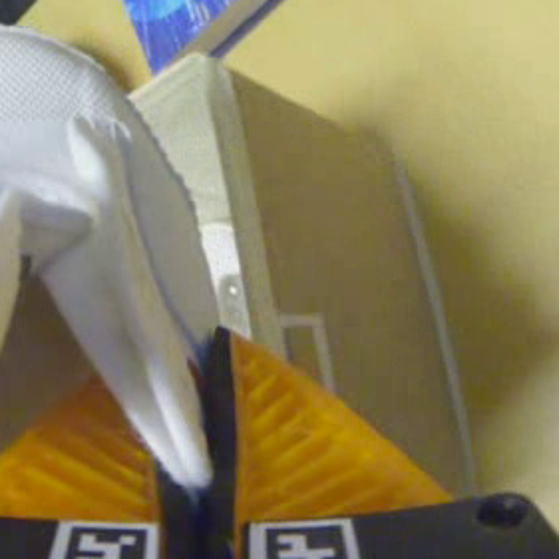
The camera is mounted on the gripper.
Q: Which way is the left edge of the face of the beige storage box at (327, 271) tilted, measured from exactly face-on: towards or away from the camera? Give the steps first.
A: Normal (right, down, forward): (0.83, -0.25, -0.51)
Result: towards
